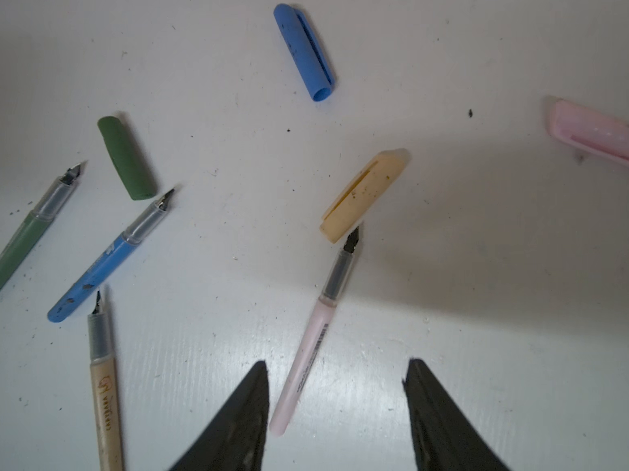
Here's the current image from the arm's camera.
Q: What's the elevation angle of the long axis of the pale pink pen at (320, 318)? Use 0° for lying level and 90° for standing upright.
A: 3 degrees
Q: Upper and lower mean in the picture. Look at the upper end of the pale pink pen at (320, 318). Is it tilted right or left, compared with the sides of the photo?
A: right
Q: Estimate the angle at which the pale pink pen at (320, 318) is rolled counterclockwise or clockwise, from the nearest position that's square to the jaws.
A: clockwise by 24 degrees
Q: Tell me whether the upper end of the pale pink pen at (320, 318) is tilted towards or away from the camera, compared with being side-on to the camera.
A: towards
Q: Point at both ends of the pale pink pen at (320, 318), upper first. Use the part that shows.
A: (357, 226) and (274, 434)
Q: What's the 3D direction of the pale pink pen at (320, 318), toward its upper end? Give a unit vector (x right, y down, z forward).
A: [0.38, -0.91, -0.16]
